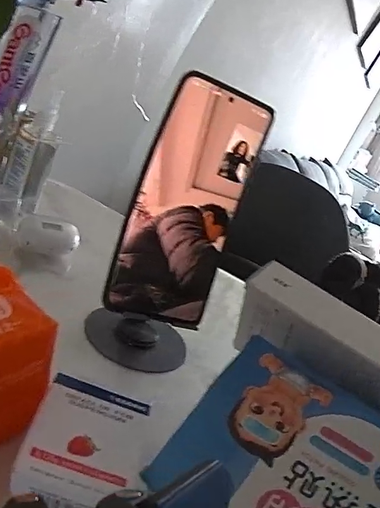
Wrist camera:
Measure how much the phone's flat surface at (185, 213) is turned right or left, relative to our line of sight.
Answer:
right by 20°
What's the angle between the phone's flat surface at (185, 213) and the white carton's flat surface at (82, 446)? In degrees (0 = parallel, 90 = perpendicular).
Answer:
73°
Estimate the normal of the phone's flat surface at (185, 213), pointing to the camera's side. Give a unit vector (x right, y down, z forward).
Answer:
x=0.35, y=0.17, z=-0.92
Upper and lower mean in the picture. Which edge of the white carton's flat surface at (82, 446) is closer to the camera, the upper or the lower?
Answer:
lower
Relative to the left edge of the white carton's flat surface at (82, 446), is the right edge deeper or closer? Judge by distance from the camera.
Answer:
deeper
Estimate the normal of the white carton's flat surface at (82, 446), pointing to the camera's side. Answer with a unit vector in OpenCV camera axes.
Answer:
x=0.37, y=-0.87, z=-0.33
